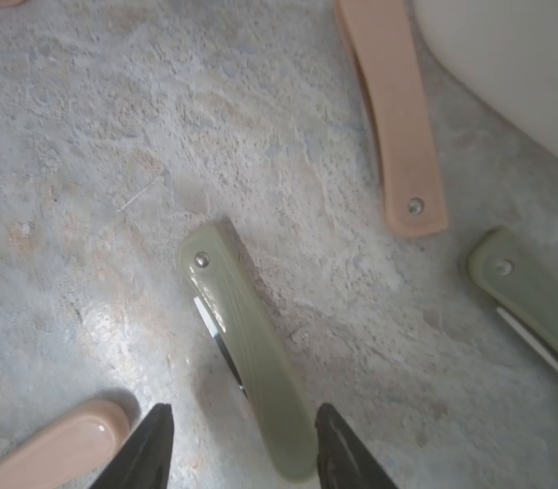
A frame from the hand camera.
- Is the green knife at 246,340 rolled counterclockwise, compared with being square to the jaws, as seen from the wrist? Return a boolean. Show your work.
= Ends: upper 192,232; lower 313,474
Axis, lower to upper (right, down, forward): x=-0.49, y=-0.87, z=0.03
Fingers: x=-0.11, y=-0.41, z=0.91
Result: true
